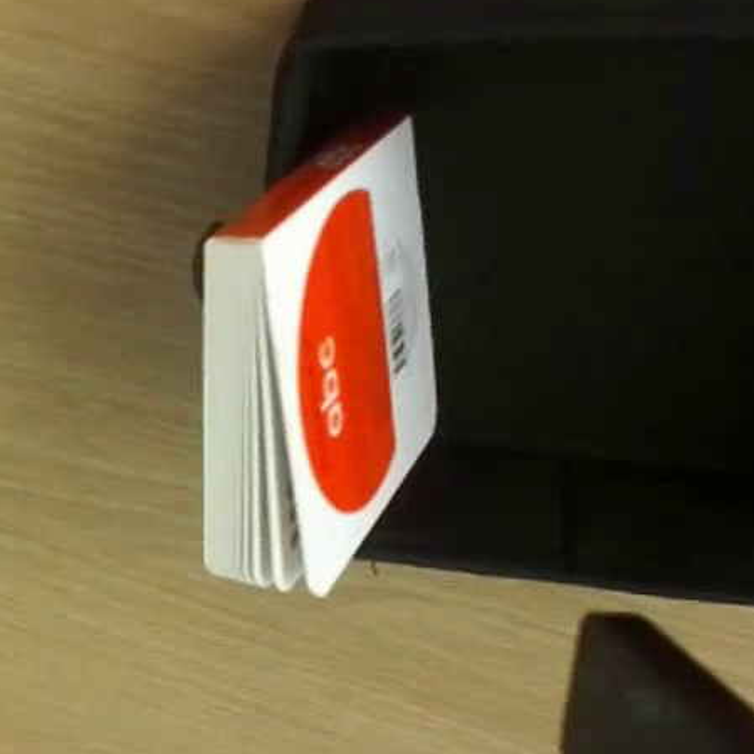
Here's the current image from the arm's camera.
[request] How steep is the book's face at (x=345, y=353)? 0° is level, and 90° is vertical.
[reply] 77 degrees.
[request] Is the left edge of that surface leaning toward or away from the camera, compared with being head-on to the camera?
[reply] Toward the camera.
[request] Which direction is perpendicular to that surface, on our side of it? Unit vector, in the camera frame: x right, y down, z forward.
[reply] (0.95, 0.03, -0.32)
